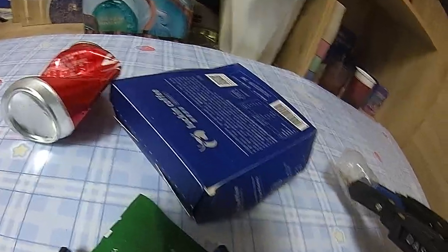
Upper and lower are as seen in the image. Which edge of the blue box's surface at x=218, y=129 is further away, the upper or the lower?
Upper.
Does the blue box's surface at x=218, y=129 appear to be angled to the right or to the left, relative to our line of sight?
Right.
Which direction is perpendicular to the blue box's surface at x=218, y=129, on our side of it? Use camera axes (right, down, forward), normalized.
[0.36, -0.77, -0.53]
